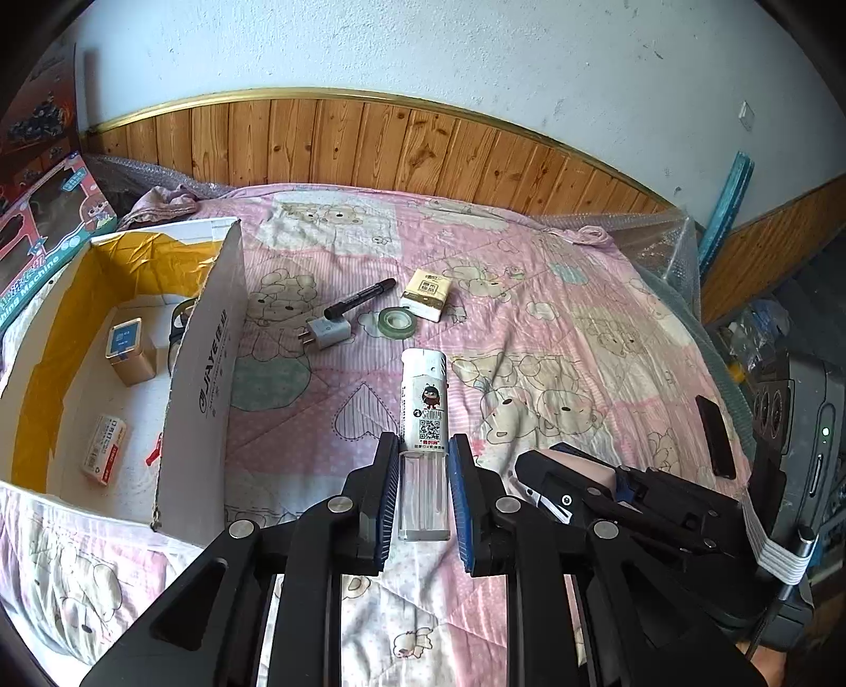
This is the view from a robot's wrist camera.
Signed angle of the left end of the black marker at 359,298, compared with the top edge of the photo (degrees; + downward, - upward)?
27
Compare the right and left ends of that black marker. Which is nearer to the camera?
left
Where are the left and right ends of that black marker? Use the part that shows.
324,316 and 395,280
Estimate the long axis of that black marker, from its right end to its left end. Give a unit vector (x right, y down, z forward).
x=-0.46, y=0.41, z=-0.78
